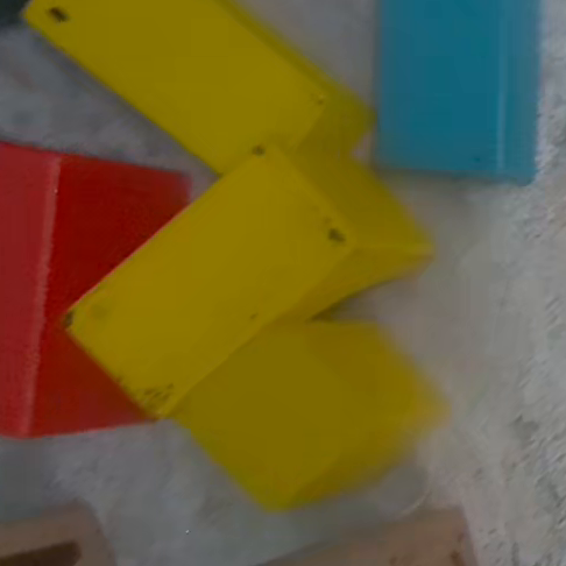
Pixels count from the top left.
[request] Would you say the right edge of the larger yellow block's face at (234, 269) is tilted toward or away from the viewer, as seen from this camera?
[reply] toward the viewer
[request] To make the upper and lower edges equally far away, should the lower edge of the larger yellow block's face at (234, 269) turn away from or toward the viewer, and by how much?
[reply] 0°
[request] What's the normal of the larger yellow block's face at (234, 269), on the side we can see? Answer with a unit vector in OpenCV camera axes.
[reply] (-0.62, 0.01, -0.78)
